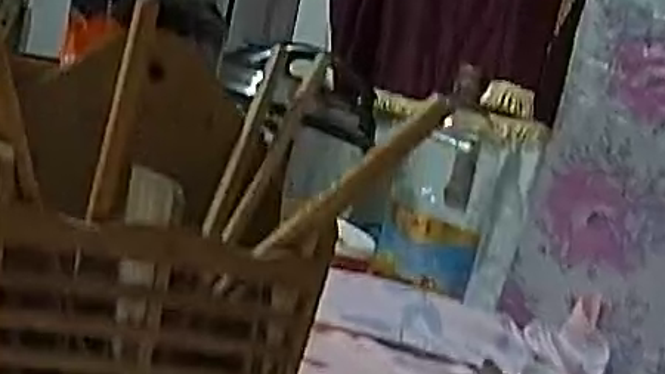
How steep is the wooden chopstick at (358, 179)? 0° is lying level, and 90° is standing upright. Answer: 59°.
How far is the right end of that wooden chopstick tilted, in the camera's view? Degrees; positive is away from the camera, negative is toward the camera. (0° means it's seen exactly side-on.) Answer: -3
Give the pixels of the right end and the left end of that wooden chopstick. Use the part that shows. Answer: (453, 100) and (262, 261)
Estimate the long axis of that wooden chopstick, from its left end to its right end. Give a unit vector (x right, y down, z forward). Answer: [0.74, -0.66, -0.07]
